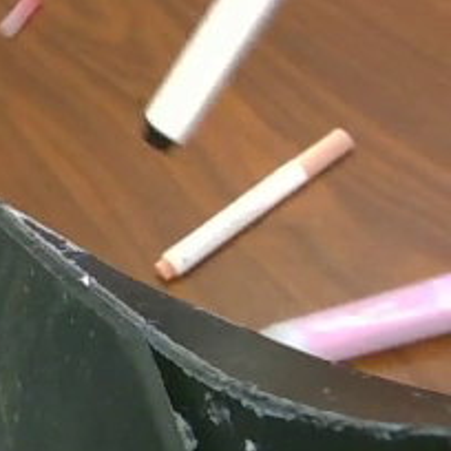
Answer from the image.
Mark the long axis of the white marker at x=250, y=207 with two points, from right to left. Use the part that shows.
x=348, y=136 and x=159, y=274
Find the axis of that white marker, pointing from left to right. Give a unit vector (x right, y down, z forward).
x=0.73, y=-0.60, z=0.31
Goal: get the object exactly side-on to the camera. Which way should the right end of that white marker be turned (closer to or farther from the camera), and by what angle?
Turn it 20 degrees closer to the camera
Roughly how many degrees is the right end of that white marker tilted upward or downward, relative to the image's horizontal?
36 degrees up
